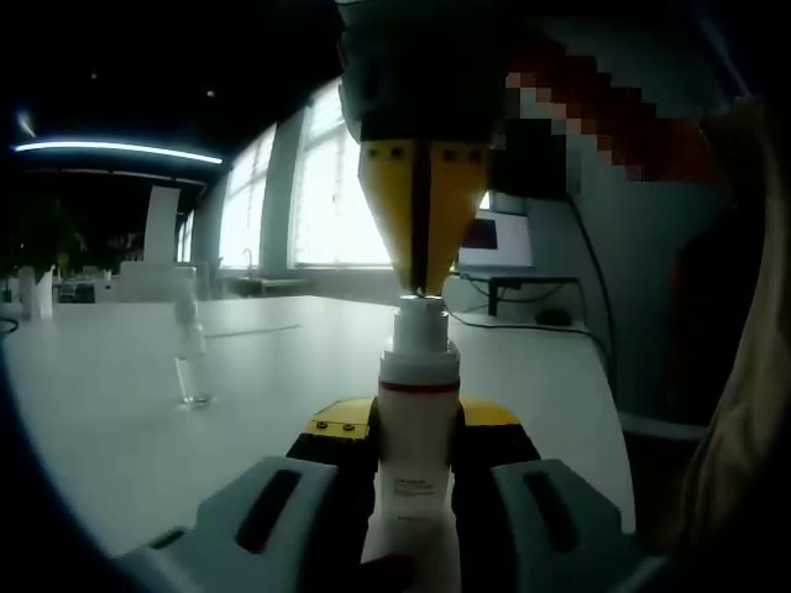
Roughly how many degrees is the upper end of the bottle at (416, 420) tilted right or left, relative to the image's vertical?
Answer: 3° right.
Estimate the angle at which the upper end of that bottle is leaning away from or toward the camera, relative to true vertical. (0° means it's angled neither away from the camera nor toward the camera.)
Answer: 3° away from the camera.
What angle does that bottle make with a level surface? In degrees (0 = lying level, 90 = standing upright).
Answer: 87°.
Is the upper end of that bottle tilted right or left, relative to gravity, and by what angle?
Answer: 0°.
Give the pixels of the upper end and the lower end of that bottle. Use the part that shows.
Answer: (422, 296) and (408, 540)
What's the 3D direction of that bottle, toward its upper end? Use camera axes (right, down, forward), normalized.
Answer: (0.03, -1.00, -0.05)
